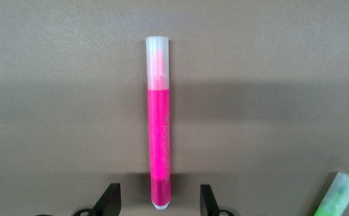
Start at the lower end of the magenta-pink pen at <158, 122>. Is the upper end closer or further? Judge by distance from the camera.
Closer.

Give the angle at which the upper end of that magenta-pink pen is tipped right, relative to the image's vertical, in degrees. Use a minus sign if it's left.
-1

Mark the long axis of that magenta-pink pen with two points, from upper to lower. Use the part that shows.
<157, 36> and <160, 209>

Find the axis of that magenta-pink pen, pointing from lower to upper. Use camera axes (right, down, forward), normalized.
(0.00, -0.99, -0.14)

